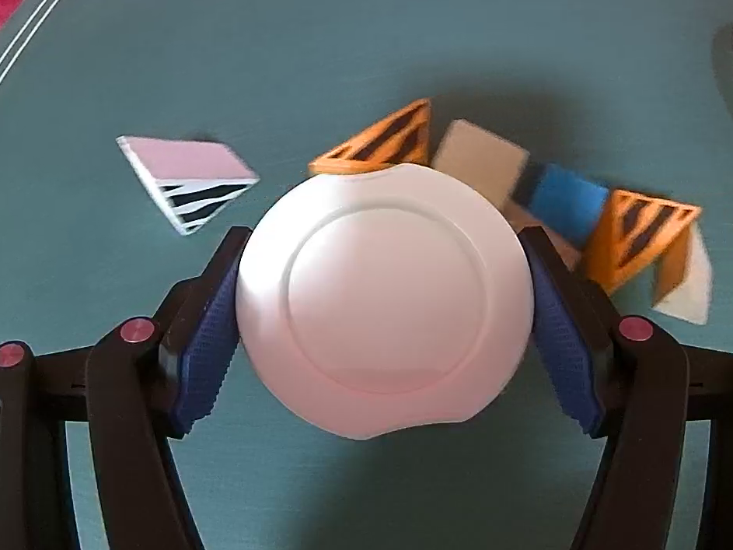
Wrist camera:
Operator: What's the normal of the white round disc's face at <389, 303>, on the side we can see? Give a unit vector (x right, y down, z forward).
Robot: [0.03, -0.17, -0.99]
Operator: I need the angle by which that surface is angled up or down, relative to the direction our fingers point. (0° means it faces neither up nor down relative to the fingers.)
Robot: 45° up.
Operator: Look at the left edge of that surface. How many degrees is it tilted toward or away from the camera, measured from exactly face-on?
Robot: 4° toward the camera.
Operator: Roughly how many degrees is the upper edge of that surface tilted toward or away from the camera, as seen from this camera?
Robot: 6° away from the camera.
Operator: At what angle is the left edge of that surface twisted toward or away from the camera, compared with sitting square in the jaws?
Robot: 4° toward the camera.
